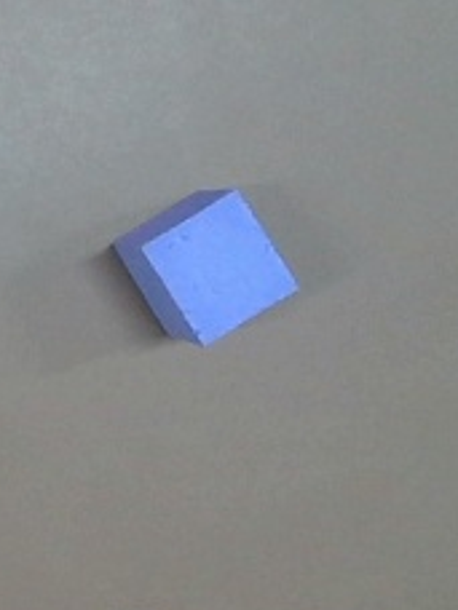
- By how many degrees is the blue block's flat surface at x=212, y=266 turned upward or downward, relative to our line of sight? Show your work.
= Normal (right, down, forward): (0.32, 0.08, -0.95)
Result: 2 degrees downward.
